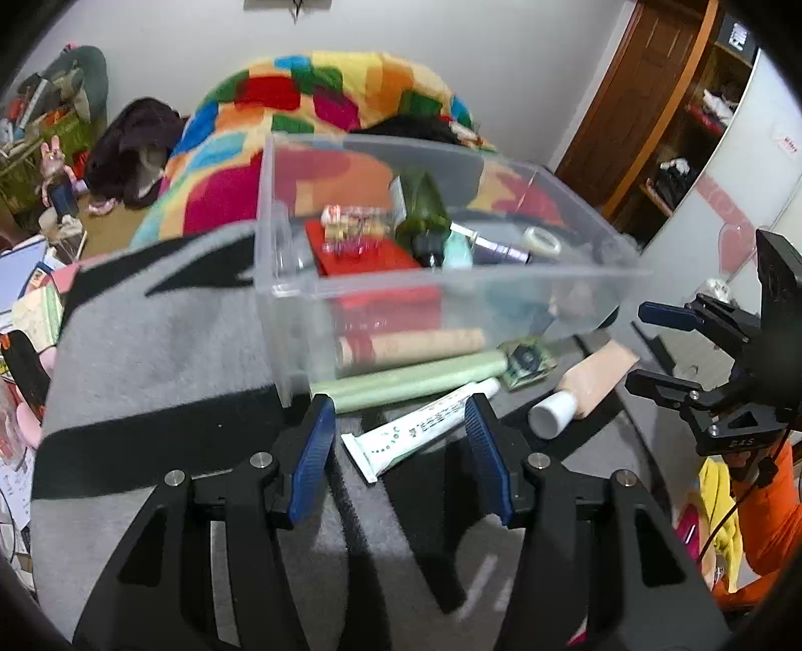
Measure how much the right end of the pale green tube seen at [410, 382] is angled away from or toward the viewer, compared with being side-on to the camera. away by 27°
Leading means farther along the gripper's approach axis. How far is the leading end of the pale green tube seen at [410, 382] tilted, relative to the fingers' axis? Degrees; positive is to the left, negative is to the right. -66
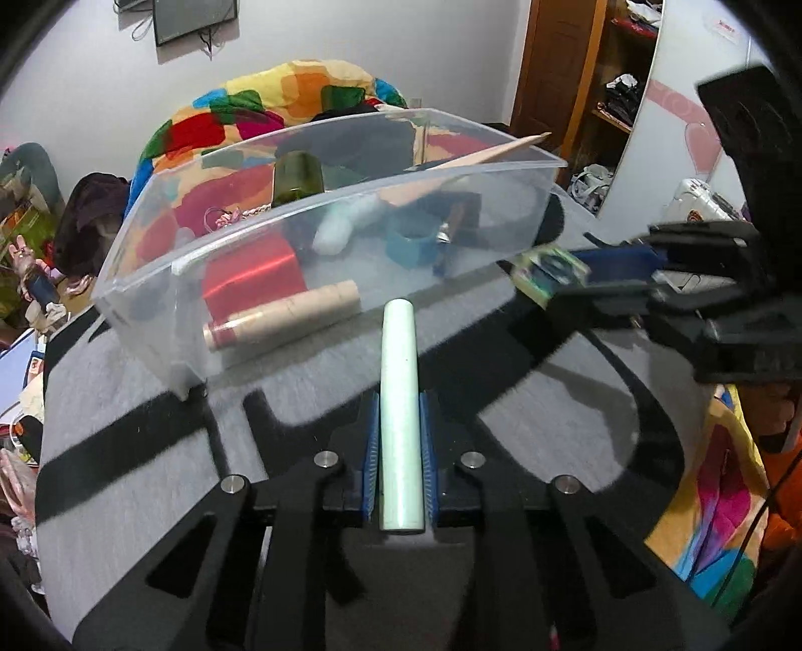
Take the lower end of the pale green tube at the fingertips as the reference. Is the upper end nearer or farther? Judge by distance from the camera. farther
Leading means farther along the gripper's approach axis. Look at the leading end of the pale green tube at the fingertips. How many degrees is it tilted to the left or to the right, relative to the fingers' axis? left by 1°
